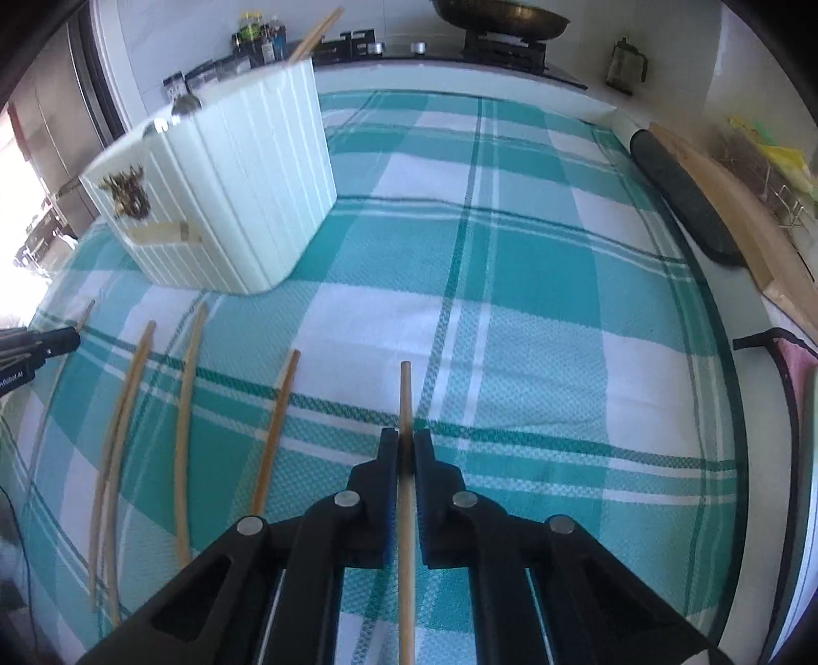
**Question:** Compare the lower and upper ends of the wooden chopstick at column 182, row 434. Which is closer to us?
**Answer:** lower

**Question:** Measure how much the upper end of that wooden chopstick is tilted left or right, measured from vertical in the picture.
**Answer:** 4 degrees right

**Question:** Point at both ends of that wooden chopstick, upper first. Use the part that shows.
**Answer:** column 203, row 302 and column 186, row 567

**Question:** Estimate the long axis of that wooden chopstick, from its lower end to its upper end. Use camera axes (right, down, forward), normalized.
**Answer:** (-0.17, -0.83, 0.54)

